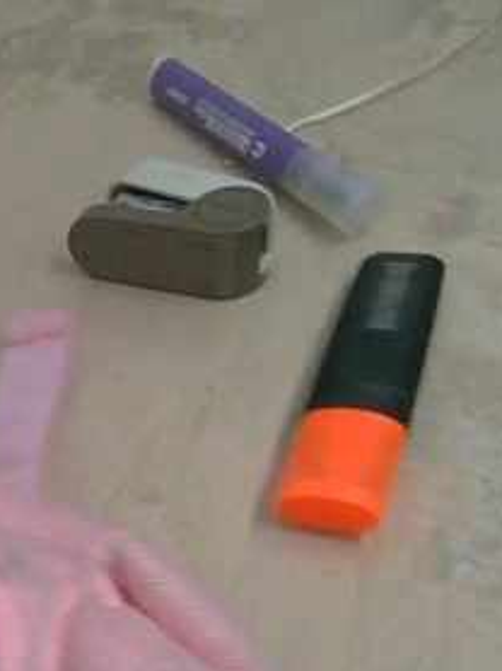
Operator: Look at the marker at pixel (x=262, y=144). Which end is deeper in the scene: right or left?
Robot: left
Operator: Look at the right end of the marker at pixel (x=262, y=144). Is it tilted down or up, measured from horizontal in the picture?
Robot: down
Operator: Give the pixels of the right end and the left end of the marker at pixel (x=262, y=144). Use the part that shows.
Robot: (x=376, y=218) and (x=151, y=73)
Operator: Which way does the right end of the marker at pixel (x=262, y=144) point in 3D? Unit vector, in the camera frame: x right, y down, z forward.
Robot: (0.58, 0.55, -0.60)
